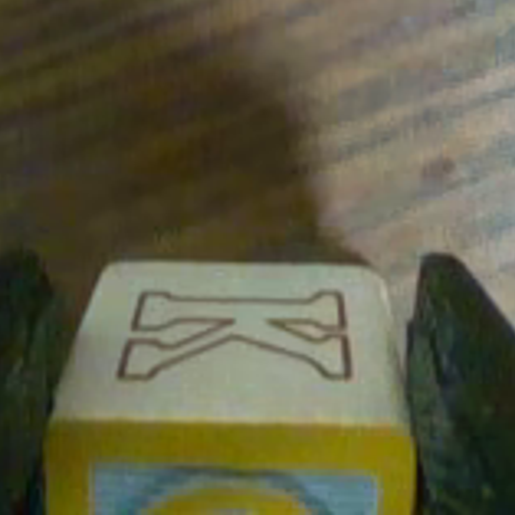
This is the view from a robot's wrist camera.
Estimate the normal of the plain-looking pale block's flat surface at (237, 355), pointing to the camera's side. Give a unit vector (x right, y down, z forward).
[0.01, -0.90, -0.44]
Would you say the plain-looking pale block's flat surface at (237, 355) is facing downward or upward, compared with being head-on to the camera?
Upward.
